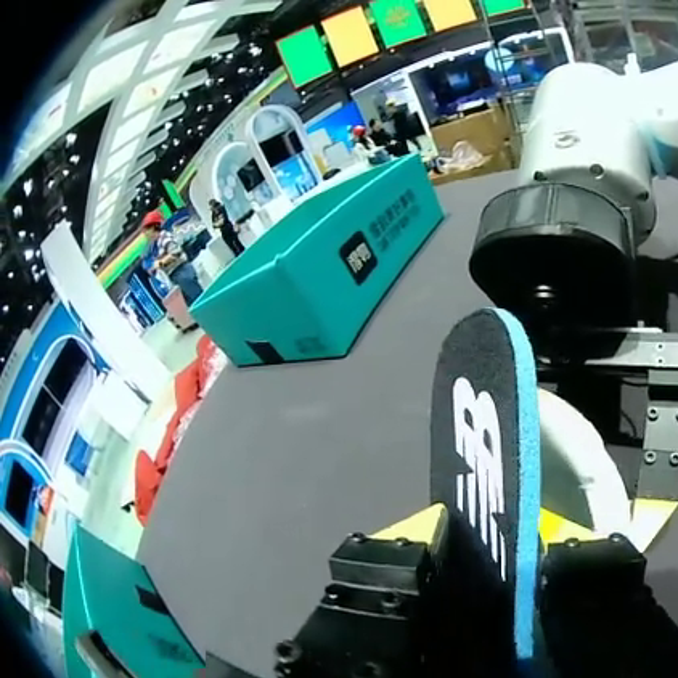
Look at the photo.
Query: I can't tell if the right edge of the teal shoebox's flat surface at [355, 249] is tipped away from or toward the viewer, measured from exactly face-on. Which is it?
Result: Away from the viewer
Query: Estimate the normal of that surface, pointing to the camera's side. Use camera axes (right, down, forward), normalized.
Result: (0.68, -0.06, -0.73)
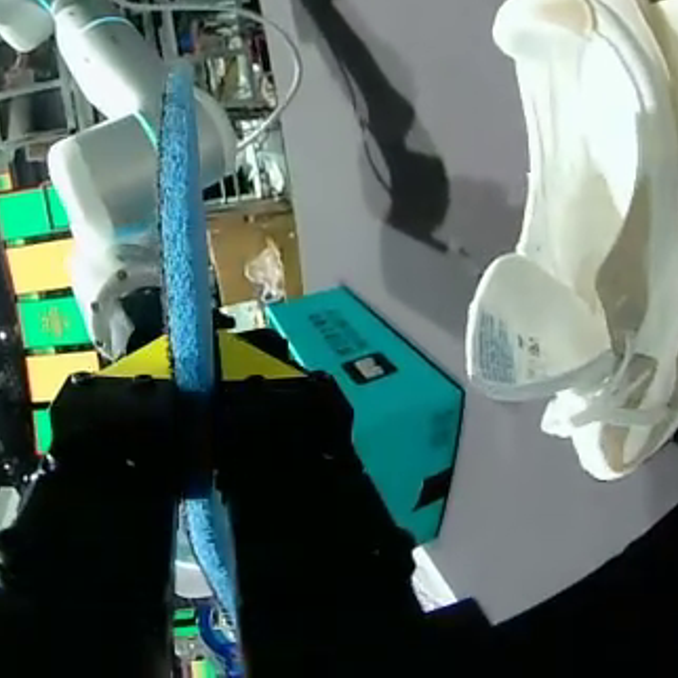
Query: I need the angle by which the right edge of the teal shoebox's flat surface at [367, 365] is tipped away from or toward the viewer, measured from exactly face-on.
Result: 5° toward the viewer
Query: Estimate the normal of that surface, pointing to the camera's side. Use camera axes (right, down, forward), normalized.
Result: (-0.08, -0.85, -0.52)
